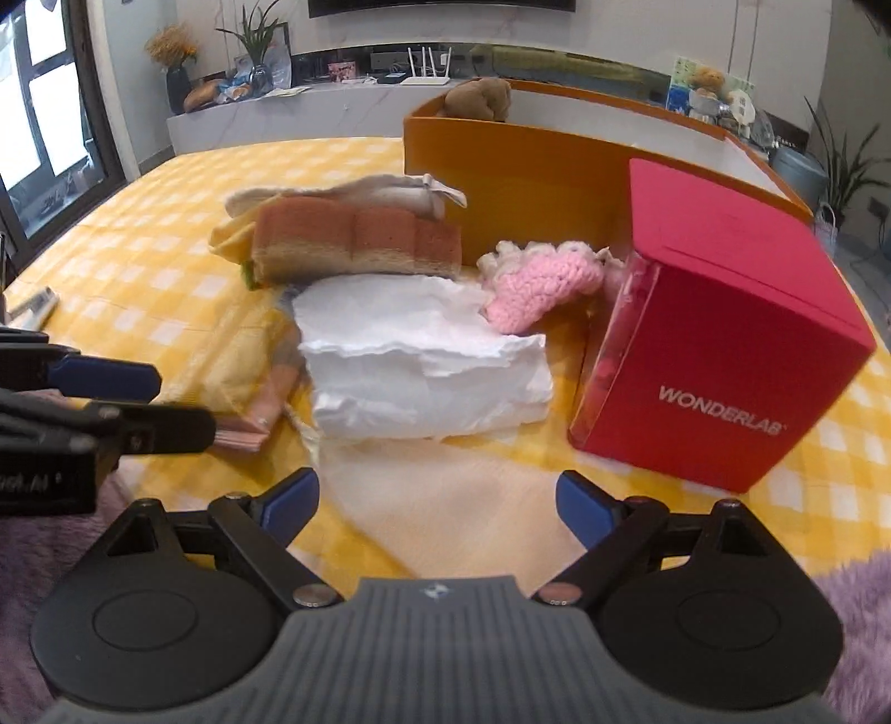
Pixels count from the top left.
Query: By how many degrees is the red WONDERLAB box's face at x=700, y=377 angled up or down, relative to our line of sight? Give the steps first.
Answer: Normal (right, down, forward): (-0.35, 0.68, -0.64)
Result: Down by 45°
